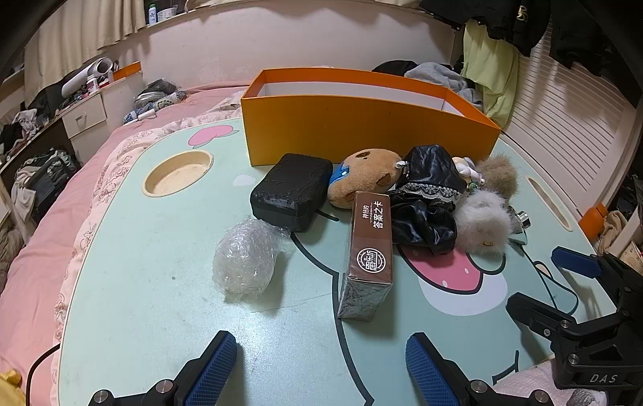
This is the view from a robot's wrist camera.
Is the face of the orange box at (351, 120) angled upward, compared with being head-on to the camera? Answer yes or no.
No
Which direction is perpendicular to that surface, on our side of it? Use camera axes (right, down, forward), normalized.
x=0.06, y=0.69, z=-0.72
